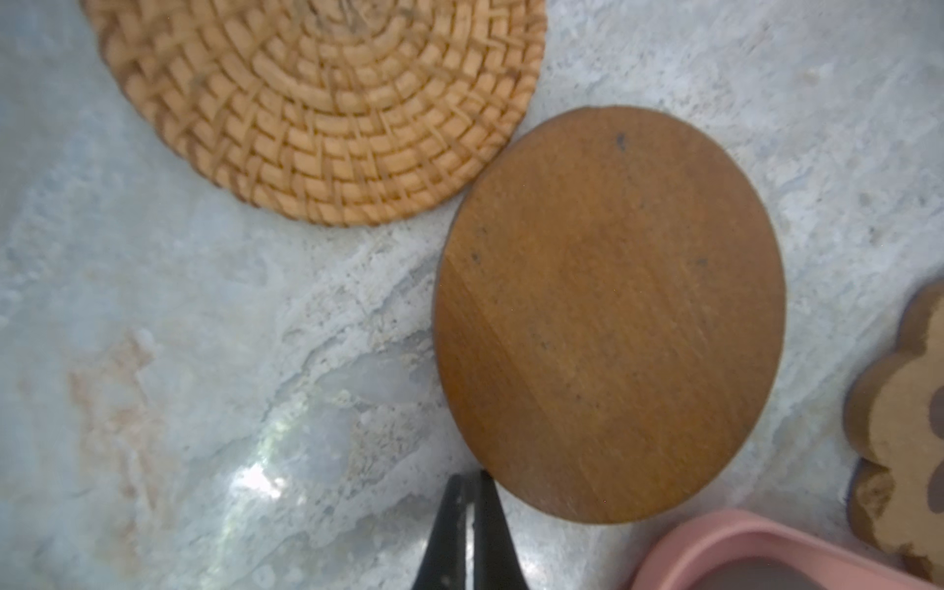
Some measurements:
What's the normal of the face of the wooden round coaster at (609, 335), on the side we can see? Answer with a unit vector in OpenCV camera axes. (0.15, 0.07, -0.99)
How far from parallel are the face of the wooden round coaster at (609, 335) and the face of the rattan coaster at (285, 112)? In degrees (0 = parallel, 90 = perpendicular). 2°
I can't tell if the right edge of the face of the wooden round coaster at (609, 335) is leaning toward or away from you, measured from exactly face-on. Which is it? away from me
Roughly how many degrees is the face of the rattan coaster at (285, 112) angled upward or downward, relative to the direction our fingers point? upward by 21°
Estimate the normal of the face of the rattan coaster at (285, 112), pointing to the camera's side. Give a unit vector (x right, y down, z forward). (0.19, 0.08, -0.98)
